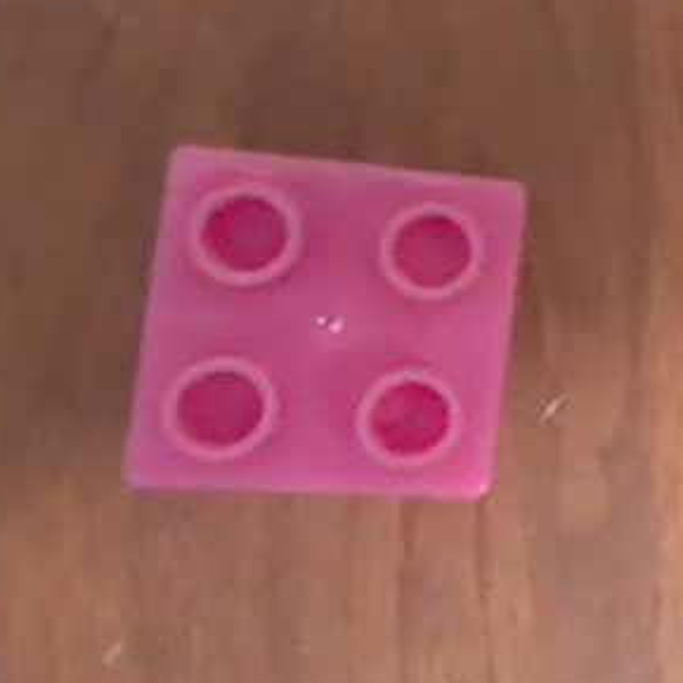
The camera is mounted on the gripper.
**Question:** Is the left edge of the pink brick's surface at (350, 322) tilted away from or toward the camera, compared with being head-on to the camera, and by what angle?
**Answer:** away by 7°

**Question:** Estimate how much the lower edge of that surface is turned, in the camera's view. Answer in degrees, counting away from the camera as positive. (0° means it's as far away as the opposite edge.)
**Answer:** 4

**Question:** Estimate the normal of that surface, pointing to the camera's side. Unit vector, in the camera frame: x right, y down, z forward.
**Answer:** (-0.12, 0.08, -0.99)

